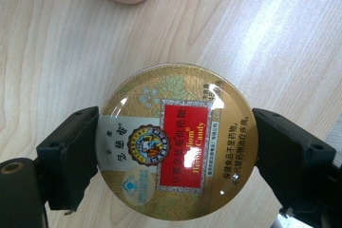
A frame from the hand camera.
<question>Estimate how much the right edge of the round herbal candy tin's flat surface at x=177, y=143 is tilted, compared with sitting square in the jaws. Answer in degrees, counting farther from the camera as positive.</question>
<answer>-3</answer>
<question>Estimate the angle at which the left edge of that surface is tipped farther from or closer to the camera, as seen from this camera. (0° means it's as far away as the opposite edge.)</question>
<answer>3 deg closer</answer>
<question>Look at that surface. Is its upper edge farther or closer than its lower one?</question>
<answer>closer</answer>
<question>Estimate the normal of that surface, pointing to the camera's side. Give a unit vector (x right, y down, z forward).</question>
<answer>(0.03, 0.16, -0.99)</answer>
